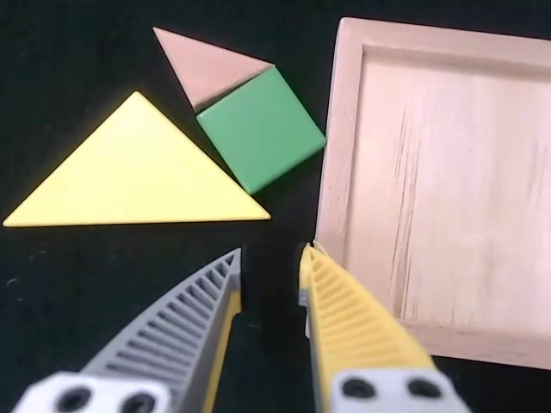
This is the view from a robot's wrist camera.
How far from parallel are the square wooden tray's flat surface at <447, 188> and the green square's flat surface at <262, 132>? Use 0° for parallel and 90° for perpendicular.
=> 1 degree
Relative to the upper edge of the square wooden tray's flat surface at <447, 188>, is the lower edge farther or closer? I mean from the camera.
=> closer
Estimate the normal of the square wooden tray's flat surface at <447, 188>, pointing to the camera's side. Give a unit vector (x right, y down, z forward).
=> [0.00, -0.12, -0.99]
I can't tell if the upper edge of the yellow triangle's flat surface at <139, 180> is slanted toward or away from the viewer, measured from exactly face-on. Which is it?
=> away from the viewer
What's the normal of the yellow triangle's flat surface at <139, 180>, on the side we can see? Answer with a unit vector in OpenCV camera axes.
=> [-0.01, -0.12, -0.99]
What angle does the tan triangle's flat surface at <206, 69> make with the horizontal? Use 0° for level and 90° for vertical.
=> 3 degrees
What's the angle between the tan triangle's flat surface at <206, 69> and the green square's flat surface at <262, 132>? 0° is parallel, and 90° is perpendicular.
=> 4 degrees
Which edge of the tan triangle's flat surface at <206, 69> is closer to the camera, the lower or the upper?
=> the lower edge
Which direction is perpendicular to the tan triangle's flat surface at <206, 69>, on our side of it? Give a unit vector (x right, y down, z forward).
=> [-0.02, -0.18, -0.98]
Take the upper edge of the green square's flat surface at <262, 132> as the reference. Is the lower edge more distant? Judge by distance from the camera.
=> nope
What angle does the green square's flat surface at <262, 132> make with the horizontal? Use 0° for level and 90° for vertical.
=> 1 degree
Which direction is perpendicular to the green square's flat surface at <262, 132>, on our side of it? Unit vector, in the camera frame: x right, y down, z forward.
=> [0.01, -0.12, -0.99]
